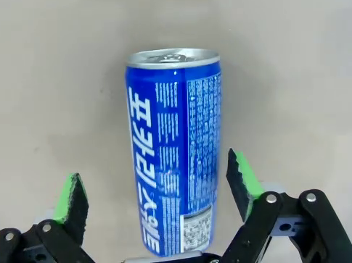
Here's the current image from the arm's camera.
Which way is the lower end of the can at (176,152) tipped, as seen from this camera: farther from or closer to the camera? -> Farther
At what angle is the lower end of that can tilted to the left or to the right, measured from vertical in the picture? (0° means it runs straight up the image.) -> Left by 1°
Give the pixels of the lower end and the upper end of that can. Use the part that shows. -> (173,256) and (176,48)
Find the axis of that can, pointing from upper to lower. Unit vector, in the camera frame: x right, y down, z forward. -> (0.00, 0.91, 0.42)
